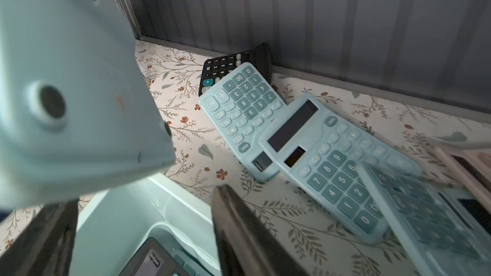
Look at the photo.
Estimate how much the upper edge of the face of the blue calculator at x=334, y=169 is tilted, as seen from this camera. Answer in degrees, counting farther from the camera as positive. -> 26
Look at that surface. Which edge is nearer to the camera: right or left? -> The left edge.
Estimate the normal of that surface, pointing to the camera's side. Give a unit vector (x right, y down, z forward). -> [0.08, -0.48, -0.87]
